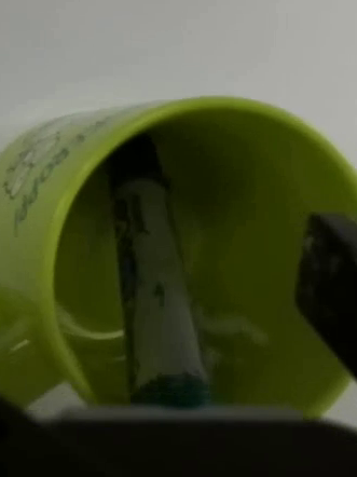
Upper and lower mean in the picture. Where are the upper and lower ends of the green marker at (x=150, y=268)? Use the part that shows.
(x=129, y=137) and (x=173, y=408)
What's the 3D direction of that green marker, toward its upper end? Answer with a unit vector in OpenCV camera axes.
x=-0.12, y=-0.64, z=0.76
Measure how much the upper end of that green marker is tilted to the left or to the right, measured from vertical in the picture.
9 degrees left
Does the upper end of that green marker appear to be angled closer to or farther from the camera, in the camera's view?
Farther
